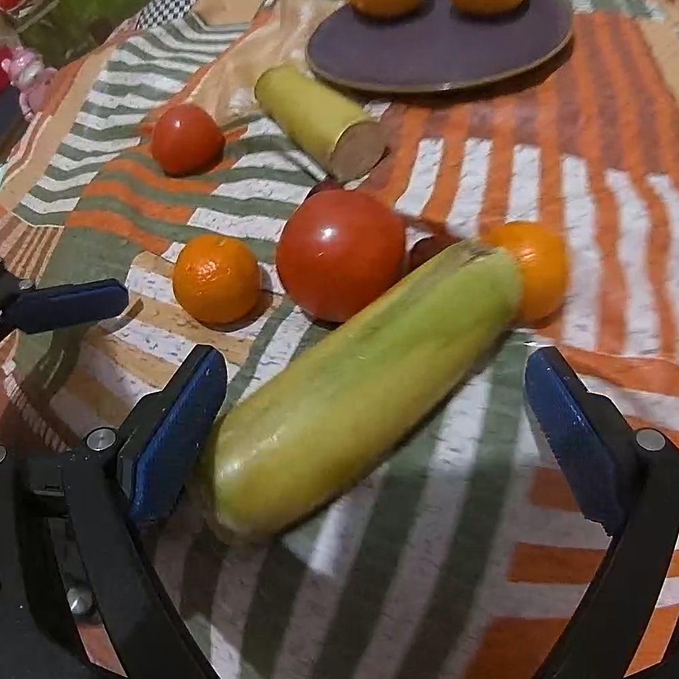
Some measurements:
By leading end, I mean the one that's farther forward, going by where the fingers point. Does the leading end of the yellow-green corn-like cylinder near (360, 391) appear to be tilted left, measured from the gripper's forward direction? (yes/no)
no

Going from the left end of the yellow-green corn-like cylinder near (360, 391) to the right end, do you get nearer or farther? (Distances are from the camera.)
farther

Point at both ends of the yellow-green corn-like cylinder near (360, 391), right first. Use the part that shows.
(506, 251) and (205, 518)

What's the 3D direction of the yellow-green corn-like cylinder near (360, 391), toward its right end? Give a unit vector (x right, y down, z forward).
(0.74, -0.64, 0.19)

